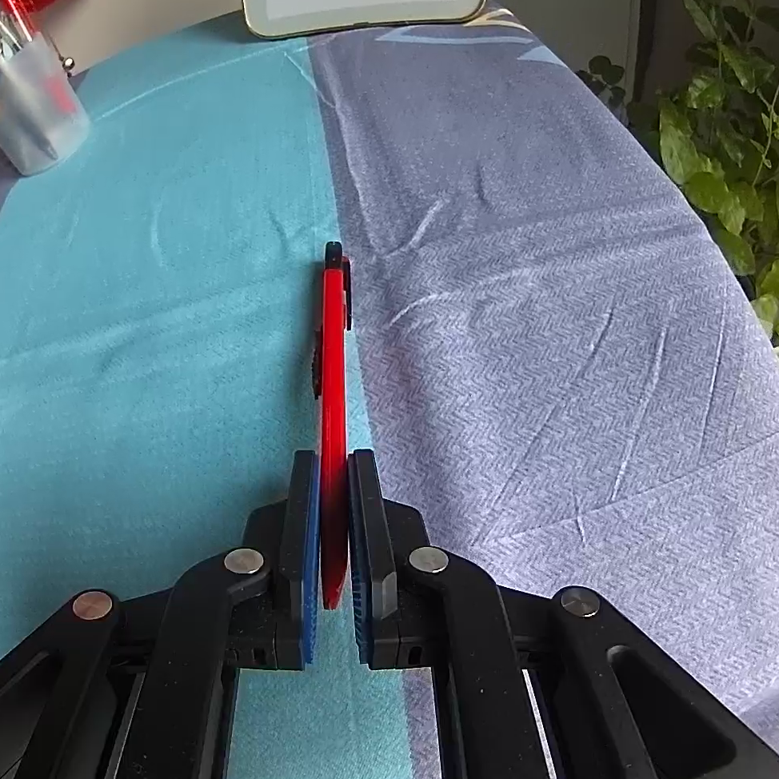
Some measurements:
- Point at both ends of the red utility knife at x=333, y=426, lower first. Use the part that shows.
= x=332, y=609 and x=333, y=242
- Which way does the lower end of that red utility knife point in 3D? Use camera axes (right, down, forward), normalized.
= x=0.07, y=0.81, z=-0.58
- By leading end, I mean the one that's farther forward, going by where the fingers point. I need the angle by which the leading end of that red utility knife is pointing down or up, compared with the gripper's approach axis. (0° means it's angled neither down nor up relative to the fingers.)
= up by 33 degrees
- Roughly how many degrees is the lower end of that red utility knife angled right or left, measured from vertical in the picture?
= 0 degrees
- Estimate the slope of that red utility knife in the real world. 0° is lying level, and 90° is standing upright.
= 7 degrees
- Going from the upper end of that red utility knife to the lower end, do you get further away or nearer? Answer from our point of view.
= nearer
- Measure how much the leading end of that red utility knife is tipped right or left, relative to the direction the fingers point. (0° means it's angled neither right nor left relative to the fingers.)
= 0 degrees
